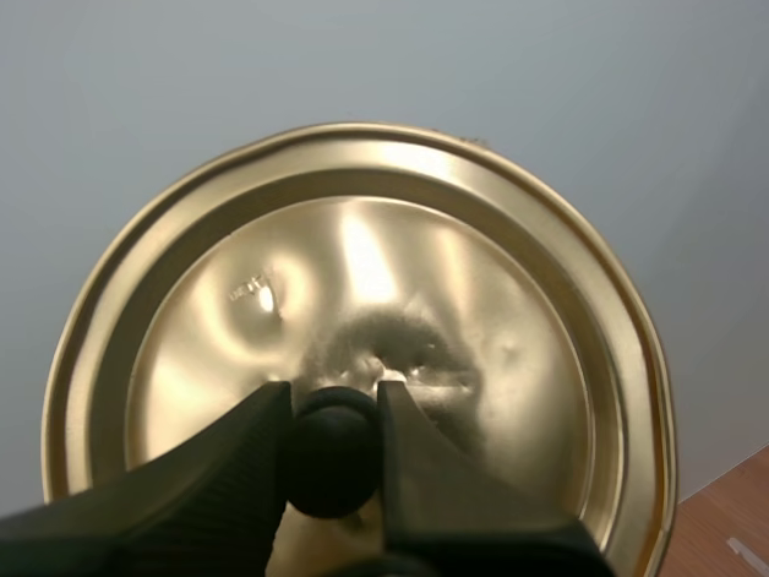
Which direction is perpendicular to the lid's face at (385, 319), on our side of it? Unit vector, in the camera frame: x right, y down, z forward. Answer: [-0.08, -0.04, -1.00]
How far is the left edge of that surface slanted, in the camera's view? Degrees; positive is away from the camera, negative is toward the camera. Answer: 5
